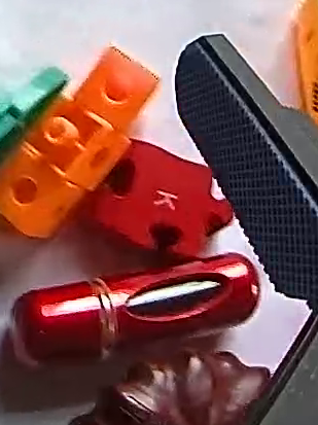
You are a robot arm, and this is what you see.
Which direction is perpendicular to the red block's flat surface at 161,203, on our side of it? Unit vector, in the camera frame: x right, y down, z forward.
x=0.30, y=-0.25, z=-0.92
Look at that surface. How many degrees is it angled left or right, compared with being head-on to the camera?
right by 18 degrees
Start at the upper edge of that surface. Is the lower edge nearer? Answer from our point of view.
yes
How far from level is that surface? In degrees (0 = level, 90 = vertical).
3 degrees
